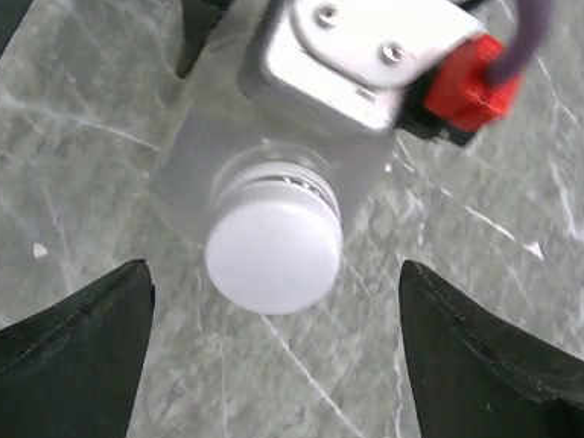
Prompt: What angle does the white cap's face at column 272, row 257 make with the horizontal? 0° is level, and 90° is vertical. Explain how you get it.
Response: Normal (right, down, forward): [0.05, 0.43, -0.90]
Up: [0.32, 0.25, -0.91]
Result: 19 degrees.

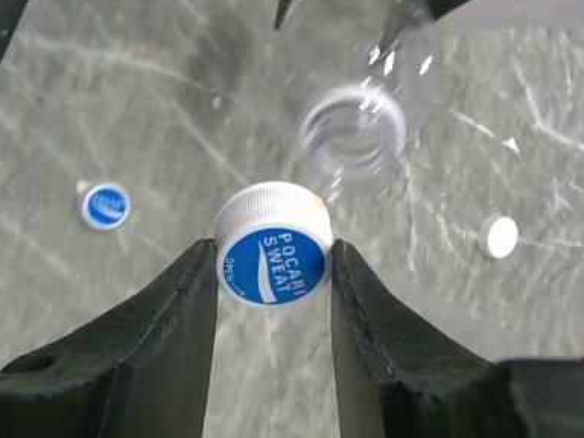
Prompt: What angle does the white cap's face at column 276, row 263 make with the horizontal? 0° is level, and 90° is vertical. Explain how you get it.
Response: Normal (right, down, forward): [0.07, 0.56, -0.83]
Up: [0.46, 0.20, -0.87]
Result: 31 degrees.

